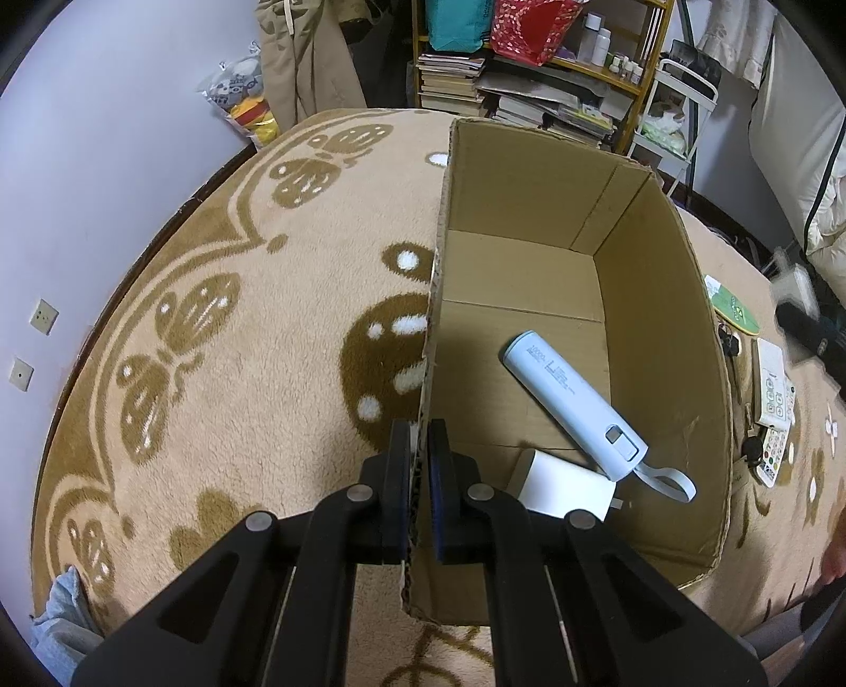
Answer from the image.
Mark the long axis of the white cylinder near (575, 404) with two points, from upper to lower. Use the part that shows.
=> (512, 342) and (634, 468)
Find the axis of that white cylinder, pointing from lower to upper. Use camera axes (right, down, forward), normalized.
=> [-0.57, -0.64, 0.51]
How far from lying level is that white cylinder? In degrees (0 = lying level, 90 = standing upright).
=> 9°
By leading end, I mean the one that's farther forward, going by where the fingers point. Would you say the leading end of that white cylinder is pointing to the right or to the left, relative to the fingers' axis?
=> to the left
